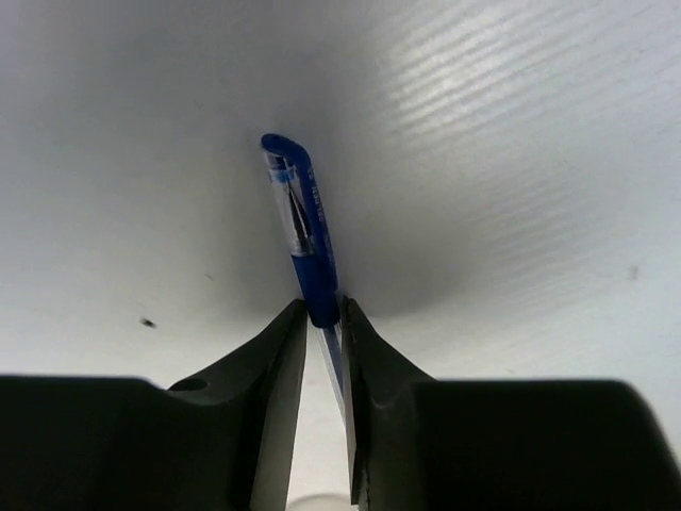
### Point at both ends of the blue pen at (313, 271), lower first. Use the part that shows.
(346, 411) and (281, 131)

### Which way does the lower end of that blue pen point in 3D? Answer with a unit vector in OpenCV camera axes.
(0.14, 0.80, 0.58)

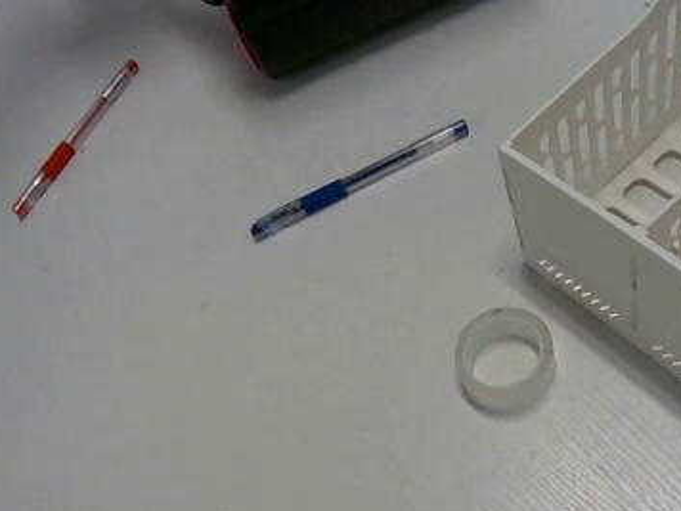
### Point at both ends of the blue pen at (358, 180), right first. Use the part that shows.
(468, 126) and (252, 234)

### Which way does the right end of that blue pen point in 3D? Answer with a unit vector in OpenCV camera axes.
(0.90, -0.43, -0.07)

